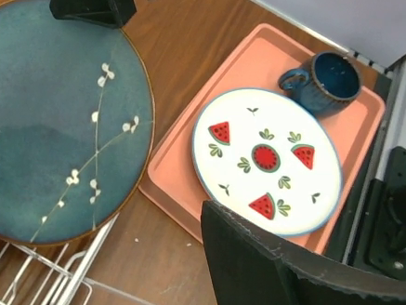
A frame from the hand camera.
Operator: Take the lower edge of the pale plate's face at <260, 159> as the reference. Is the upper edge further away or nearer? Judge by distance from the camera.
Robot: further away
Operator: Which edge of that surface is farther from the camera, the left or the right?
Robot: right
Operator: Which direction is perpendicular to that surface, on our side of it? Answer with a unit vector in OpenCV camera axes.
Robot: x=0.37, y=-0.39, z=-0.84
